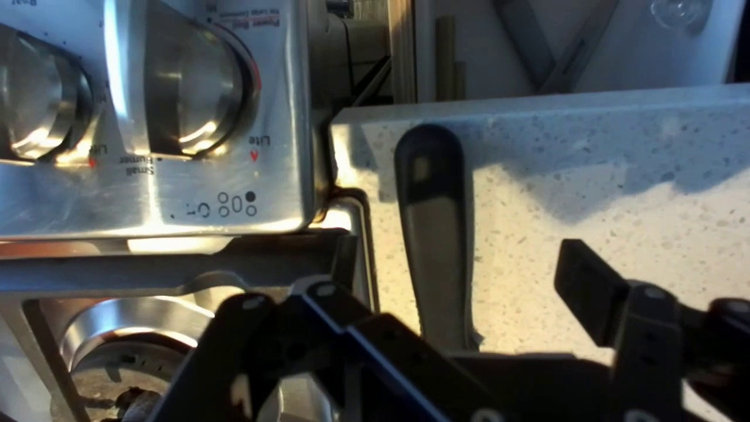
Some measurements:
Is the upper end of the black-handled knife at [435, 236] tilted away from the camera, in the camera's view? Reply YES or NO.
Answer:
NO
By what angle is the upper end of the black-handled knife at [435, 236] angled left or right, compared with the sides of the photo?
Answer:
4° left
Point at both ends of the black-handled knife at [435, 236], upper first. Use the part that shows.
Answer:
[427, 124] and [444, 351]
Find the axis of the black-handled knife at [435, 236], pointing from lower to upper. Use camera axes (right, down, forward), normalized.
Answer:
x=-0.12, y=-0.91, z=-0.40
